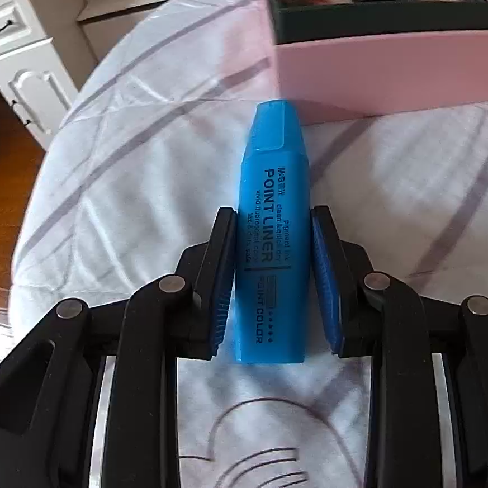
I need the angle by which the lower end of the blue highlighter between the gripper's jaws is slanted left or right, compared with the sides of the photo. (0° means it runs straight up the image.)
Left by 1 degree
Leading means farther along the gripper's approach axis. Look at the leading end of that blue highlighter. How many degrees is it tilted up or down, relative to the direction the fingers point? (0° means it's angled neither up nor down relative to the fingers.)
Up by 42 degrees
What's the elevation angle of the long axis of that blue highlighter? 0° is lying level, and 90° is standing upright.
9 degrees
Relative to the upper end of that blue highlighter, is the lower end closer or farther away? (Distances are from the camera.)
Closer
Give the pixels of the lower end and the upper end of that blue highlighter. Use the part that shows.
269,364 and 275,100
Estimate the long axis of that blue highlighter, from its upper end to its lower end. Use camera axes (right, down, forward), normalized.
[-0.05, 0.97, -0.23]
